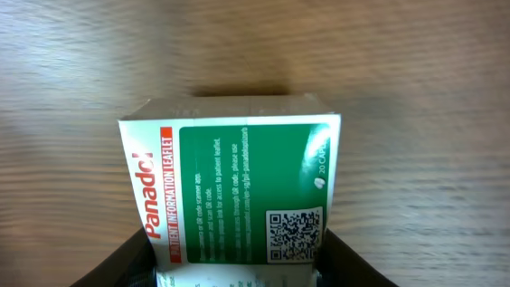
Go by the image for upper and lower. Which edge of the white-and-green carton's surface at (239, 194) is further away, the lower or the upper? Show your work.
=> Normal (right, down, forward): [0.00, 0.31, -0.95]
Result: Lower.
